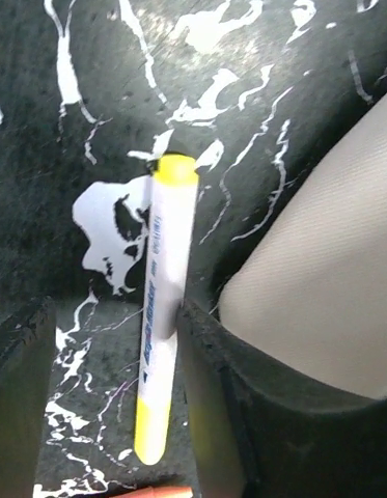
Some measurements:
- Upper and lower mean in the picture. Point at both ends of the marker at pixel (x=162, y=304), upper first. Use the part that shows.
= (x=177, y=154) and (x=146, y=464)
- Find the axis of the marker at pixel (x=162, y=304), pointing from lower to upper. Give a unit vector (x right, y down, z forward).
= (0.11, -0.88, -0.46)
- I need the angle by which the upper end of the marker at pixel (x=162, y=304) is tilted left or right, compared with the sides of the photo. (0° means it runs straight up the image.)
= 6° right.
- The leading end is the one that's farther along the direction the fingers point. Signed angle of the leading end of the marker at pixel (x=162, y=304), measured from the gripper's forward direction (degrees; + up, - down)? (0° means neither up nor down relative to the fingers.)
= 68
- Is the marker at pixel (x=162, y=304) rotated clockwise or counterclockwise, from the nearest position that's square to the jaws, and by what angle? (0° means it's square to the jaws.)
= 2° clockwise.
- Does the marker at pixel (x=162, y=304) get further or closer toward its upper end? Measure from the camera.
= Closer.
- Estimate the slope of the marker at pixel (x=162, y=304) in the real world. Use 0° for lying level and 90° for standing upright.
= 2°.
